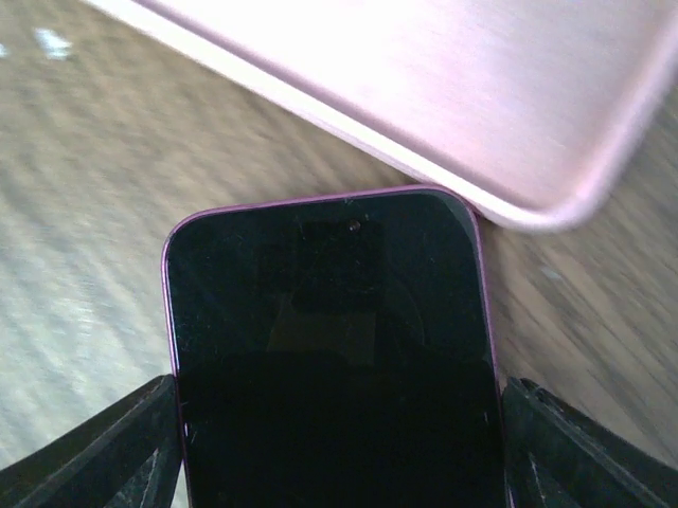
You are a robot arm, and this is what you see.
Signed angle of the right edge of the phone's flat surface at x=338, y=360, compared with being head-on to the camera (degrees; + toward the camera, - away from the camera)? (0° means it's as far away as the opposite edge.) 0
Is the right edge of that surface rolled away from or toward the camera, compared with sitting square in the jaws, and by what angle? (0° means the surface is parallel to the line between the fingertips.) away from the camera by 1 deg
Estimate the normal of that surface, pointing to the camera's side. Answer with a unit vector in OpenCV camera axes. x=0.00, y=-0.02, z=-1.00
